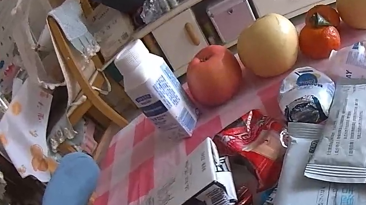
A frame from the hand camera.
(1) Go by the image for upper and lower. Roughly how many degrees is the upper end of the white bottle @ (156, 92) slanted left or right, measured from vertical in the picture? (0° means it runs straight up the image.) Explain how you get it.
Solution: Ends: upper (125, 47); lower (190, 136)
Result: Left by 36 degrees
